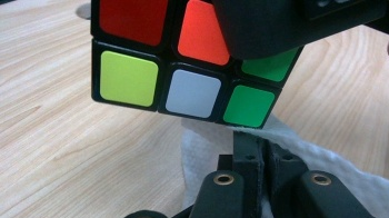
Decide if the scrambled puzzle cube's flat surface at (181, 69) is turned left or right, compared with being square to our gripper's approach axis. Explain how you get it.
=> Normal (right, down, forward): (0.04, 0.55, -0.83)
Fingers: (0.16, -0.20, 0.97)
Result: right
